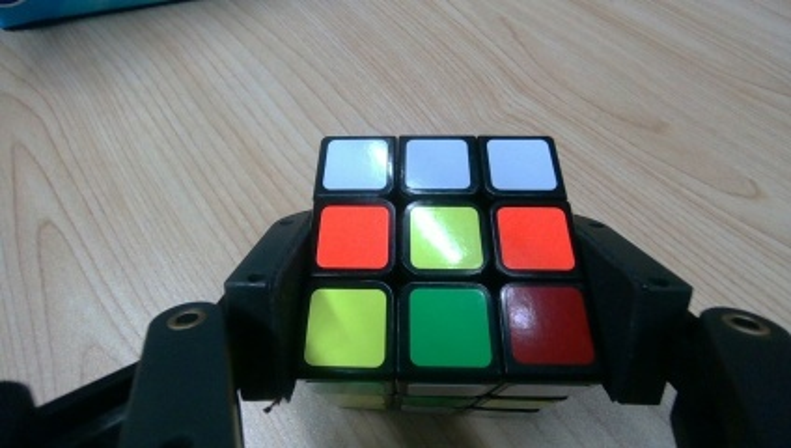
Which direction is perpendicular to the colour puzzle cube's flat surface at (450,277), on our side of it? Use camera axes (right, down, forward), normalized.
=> [-0.04, -0.47, -0.88]
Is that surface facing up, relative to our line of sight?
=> yes
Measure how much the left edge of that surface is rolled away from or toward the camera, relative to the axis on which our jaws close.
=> away from the camera by 3 degrees
